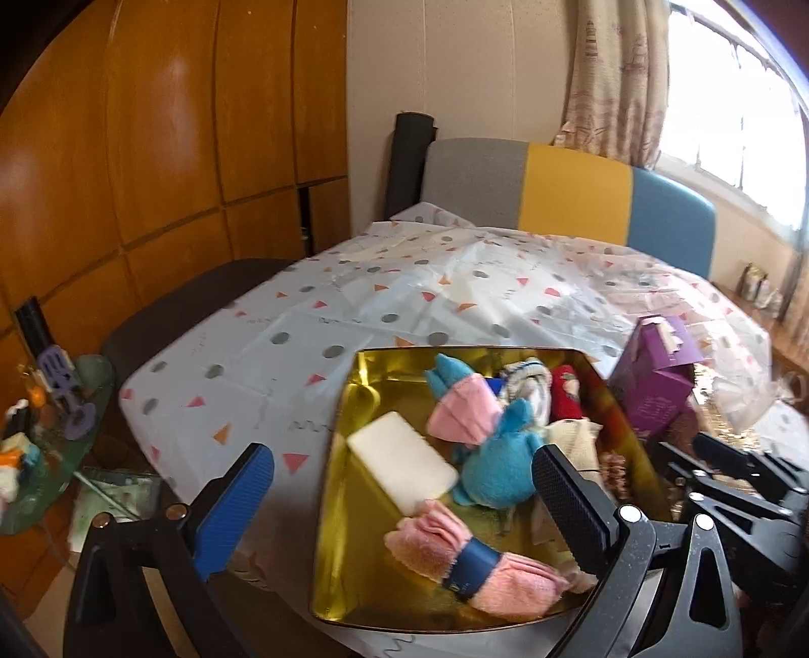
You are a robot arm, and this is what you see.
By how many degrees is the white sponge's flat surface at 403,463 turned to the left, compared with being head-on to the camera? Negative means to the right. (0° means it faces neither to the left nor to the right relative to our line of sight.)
2
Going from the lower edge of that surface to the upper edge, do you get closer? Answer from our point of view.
no
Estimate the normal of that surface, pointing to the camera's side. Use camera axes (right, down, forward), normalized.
(-0.03, -0.80, -0.60)
